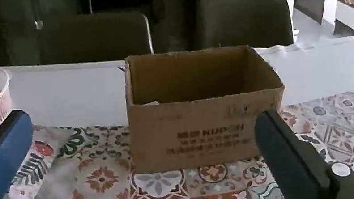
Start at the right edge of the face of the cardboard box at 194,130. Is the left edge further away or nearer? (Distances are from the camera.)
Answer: Nearer
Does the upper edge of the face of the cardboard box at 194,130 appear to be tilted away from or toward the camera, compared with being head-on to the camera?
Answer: Toward
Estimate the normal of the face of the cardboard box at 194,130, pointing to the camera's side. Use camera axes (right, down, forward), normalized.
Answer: [0.13, 0.60, -0.79]
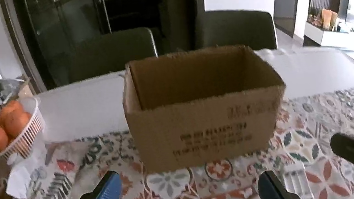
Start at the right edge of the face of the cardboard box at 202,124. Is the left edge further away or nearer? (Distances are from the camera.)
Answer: Nearer
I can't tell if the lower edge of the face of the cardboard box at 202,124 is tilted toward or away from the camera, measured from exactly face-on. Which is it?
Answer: Away
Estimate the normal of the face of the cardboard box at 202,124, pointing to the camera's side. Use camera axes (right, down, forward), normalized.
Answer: [0.15, 0.61, -0.78]
